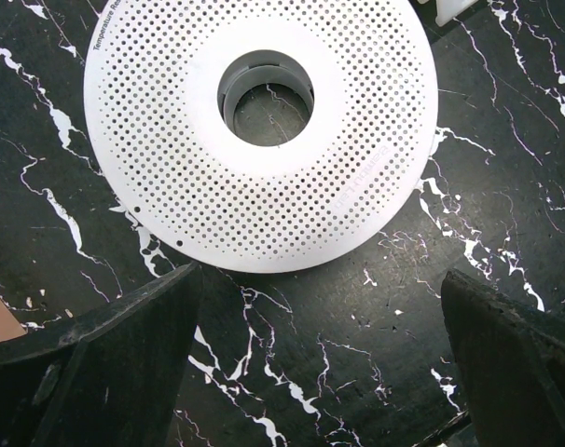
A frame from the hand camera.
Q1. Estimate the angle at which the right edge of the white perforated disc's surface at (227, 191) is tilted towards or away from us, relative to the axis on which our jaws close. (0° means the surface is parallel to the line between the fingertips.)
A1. 5 degrees away from us.

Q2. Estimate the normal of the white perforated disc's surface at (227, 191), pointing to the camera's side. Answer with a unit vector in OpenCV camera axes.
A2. [-0.02, 0.03, -1.00]

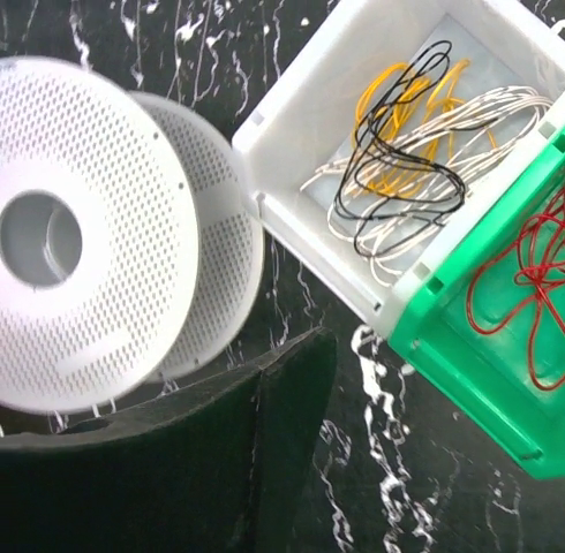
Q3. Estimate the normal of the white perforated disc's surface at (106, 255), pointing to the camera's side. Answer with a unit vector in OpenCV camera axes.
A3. [-0.48, 0.07, -0.87]

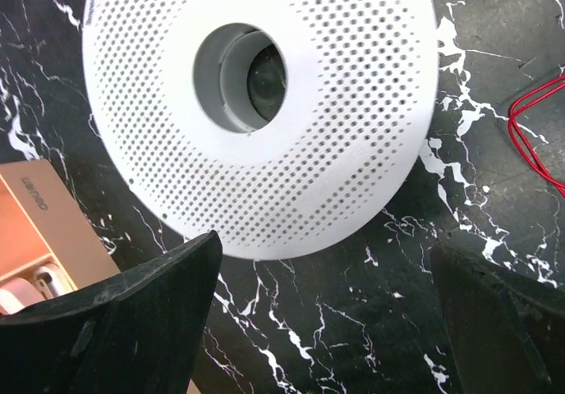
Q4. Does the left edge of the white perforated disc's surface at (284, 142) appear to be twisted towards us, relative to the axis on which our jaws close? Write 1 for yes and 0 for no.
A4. 0

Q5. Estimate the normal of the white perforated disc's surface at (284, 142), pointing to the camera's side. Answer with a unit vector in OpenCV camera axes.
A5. [-0.38, 0.24, -0.89]

